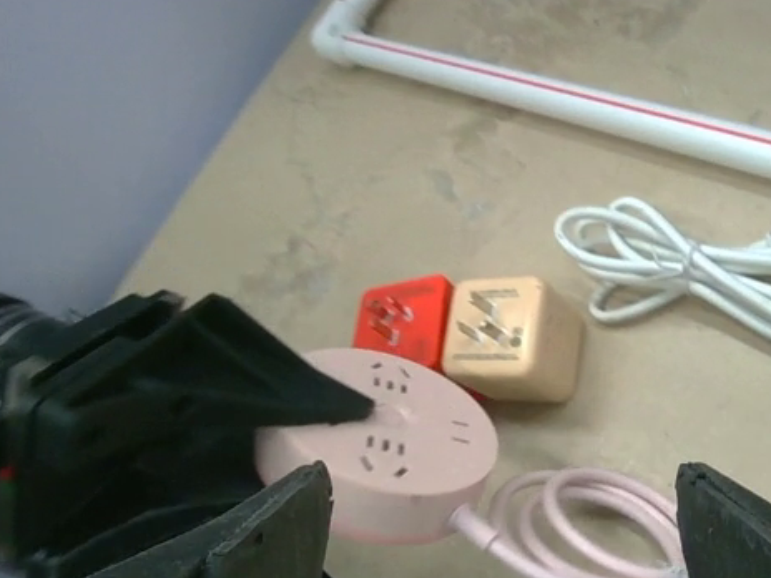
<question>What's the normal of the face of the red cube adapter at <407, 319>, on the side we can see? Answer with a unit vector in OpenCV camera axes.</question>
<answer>x=-0.56, y=-0.45, z=-0.69</answer>
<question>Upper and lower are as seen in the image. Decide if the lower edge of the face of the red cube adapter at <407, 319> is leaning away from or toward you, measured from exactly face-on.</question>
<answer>toward</answer>
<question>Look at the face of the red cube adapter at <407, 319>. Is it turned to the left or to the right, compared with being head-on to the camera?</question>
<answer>left</answer>
